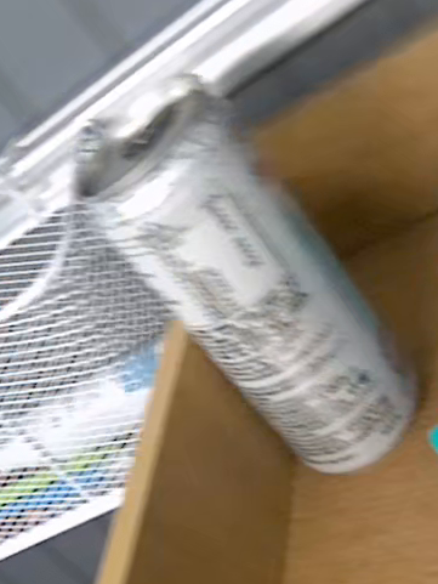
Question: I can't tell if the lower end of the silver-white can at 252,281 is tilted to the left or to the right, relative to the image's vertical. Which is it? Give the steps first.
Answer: Ends: lower 387,452; upper 118,111
Result: Right

